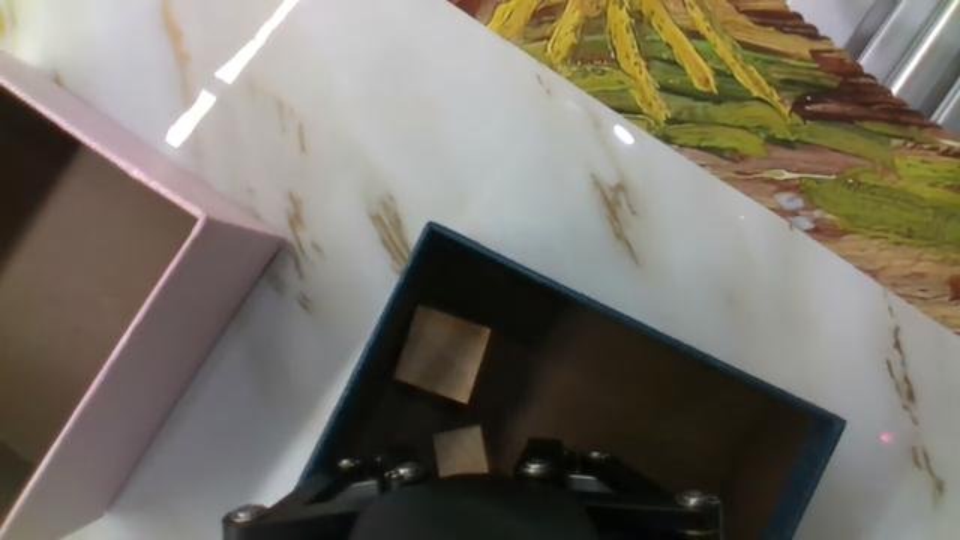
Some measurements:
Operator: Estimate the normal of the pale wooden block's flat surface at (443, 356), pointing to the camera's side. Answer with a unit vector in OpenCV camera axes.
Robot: (-0.09, -0.06, -0.99)
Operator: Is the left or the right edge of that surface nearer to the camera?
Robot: right
